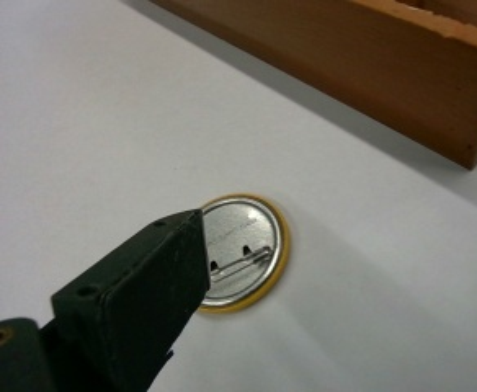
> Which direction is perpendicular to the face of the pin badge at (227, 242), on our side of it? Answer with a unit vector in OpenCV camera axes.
x=-0.41, y=-0.48, z=-0.77
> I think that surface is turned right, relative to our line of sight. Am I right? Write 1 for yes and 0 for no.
0
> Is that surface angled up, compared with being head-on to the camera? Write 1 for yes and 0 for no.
1
